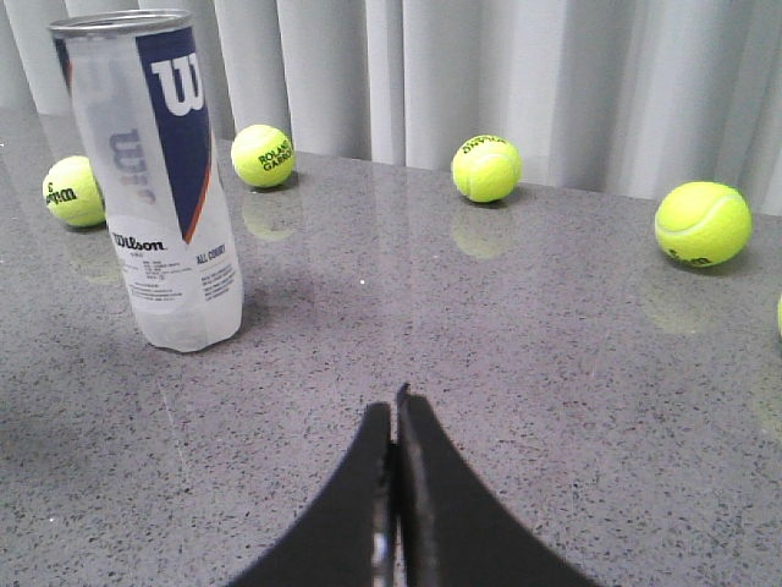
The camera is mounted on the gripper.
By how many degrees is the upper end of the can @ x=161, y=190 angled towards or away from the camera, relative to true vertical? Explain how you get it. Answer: Ends: upper x=120, y=11; lower x=198, y=349
Axis, lower to upper (right, down, forward): [0.02, -0.79, -0.61]
Up: [-0.03, -0.85, -0.52]
Result: Towards the camera by 7°
